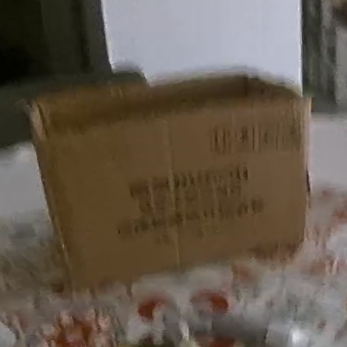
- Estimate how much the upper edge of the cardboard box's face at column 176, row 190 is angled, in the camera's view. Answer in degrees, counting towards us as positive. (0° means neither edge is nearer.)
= 24
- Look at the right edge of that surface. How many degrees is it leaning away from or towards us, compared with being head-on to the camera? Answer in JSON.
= {"direction": "away", "degrees": 15}
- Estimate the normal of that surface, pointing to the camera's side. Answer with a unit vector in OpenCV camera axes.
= (0.23, 0.37, -0.90)
